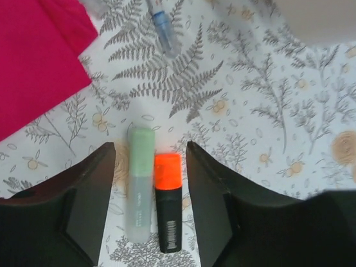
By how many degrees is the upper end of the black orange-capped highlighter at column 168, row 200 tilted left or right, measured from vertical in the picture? left by 3 degrees
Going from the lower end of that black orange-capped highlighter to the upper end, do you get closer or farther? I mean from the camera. closer
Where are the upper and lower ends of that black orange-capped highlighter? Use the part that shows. column 166, row 153 and column 171, row 253
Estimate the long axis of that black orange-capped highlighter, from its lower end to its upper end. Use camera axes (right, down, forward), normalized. (-0.05, -0.97, -0.23)
